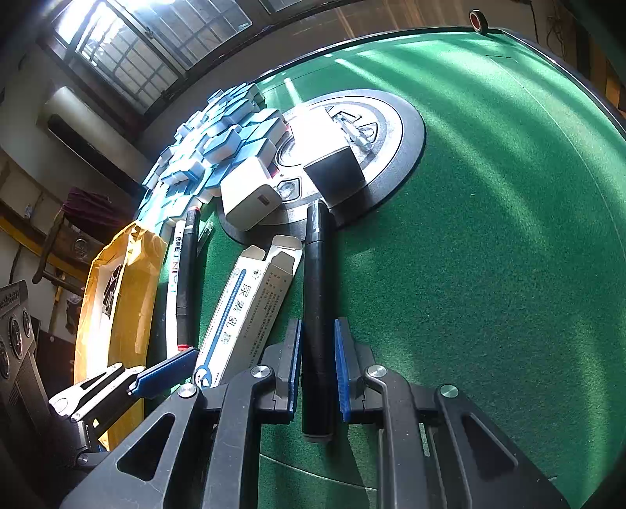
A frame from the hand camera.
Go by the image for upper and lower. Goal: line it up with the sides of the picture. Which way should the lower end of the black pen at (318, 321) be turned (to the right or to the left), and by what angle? 0 degrees
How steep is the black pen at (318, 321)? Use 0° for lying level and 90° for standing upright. 5 degrees
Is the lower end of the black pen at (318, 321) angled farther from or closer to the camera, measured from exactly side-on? closer
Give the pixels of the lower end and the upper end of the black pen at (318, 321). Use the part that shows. (317, 441) and (319, 199)
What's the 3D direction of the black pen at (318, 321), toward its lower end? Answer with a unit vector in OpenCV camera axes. x=-0.02, y=0.82, z=-0.57
